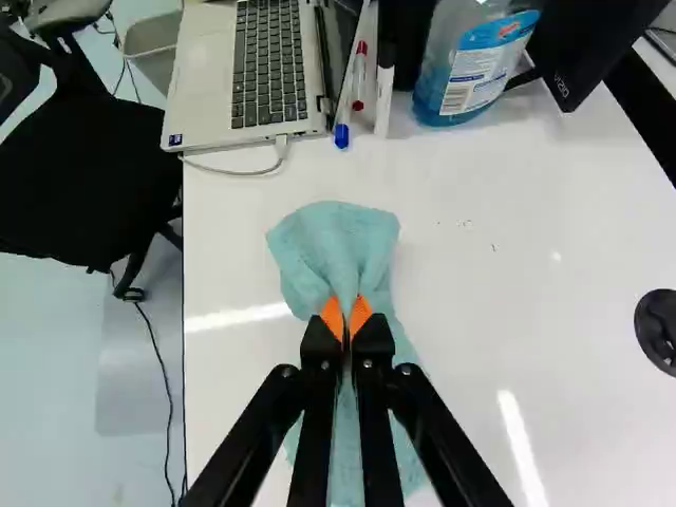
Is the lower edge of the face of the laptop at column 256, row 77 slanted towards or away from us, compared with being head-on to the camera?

towards

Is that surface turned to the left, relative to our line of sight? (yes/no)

yes

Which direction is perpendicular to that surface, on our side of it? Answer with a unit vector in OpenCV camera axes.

x=-0.08, y=-0.33, z=-0.94

